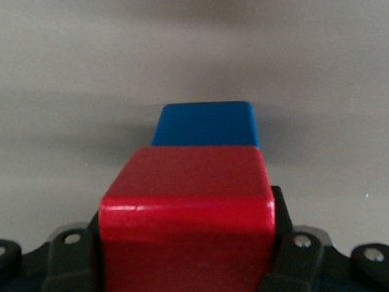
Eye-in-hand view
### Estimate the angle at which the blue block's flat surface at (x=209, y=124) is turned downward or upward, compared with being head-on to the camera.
59 deg up.

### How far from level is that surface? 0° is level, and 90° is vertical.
86 deg.

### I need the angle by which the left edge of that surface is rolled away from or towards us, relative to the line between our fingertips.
2 deg away.

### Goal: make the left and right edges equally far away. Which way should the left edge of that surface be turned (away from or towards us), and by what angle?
Turn it 6 deg towards us.

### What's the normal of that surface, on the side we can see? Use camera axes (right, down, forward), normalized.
x=-0.08, y=-0.83, z=-0.55

